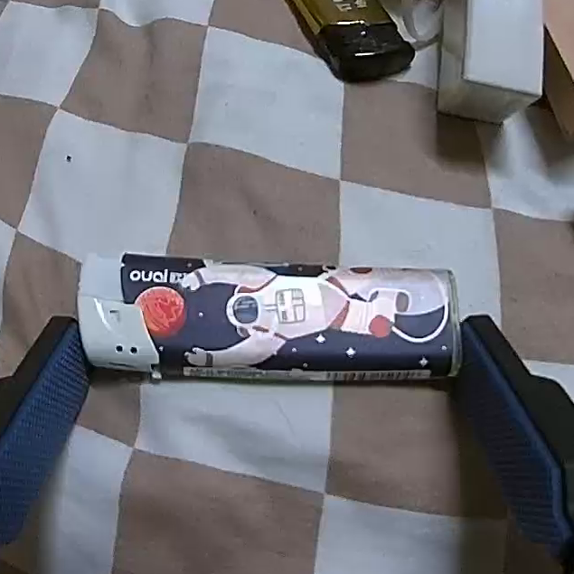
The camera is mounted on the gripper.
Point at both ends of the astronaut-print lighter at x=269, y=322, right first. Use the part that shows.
x=461, y=326 and x=77, y=306

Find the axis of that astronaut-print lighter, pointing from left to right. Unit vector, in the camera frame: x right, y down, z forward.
[1.00, 0.05, 0.05]

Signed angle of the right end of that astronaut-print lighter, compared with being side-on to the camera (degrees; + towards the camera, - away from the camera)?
-1

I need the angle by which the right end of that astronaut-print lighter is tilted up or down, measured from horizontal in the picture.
3° down

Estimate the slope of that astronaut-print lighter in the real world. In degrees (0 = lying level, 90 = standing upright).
3°

